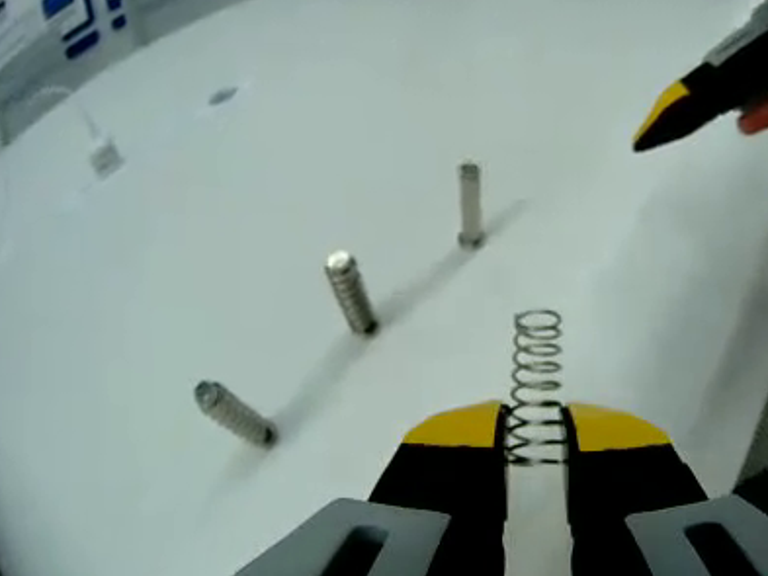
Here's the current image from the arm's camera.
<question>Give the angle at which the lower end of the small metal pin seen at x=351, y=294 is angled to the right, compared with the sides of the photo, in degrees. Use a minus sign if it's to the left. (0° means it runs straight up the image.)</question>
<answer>21</answer>
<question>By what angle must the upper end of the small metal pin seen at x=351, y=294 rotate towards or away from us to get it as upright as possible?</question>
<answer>Turn it 2 deg towards us.</answer>
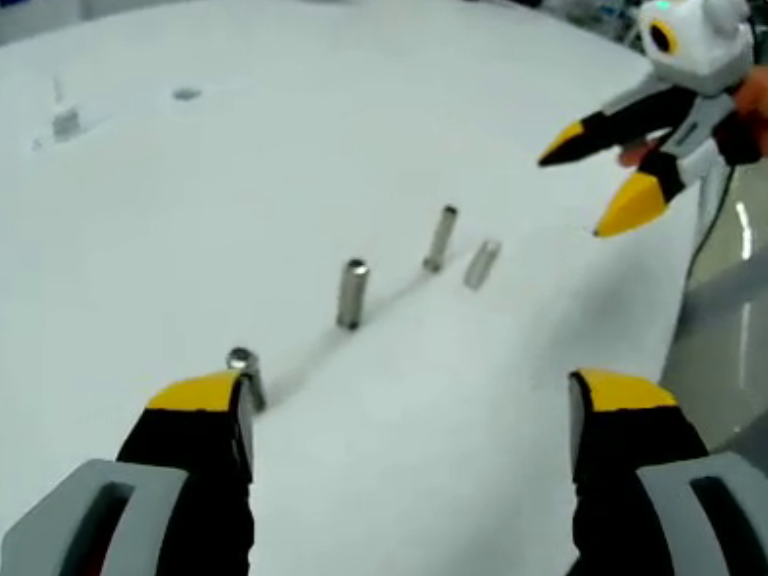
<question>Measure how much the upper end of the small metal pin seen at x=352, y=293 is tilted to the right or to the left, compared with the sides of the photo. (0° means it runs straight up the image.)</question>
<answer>8 deg right.</answer>
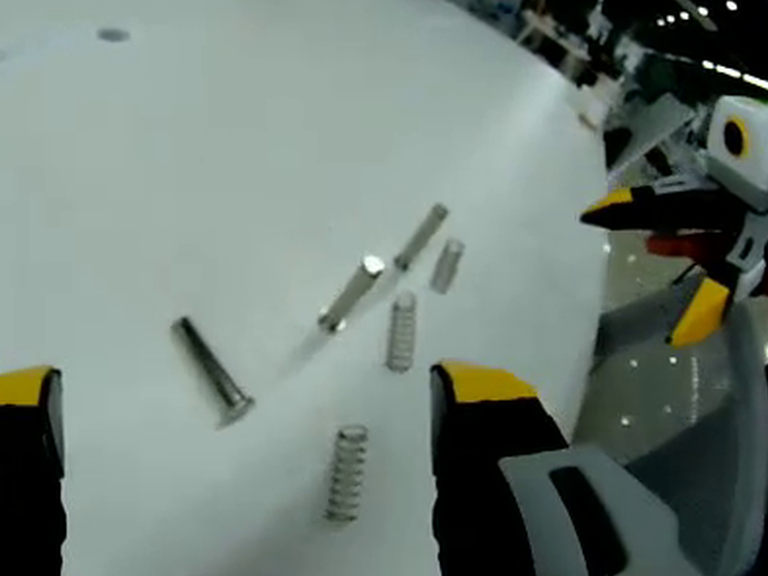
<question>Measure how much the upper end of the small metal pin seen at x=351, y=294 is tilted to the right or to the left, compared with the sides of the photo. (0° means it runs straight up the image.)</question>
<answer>37 deg right.</answer>
